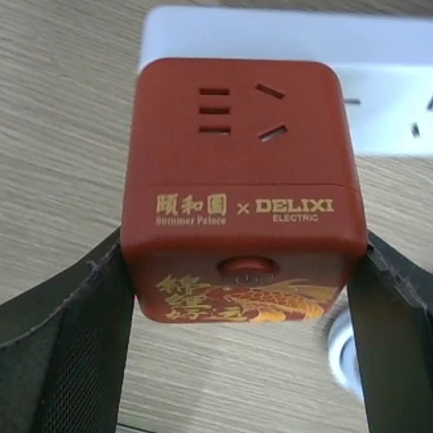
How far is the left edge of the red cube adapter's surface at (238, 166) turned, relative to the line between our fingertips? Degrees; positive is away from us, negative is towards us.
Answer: -4
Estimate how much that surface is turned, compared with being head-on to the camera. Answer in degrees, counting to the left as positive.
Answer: -3
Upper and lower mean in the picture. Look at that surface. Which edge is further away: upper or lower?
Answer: Upper
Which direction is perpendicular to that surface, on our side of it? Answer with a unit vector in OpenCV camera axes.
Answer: [0.01, -0.47, -0.88]
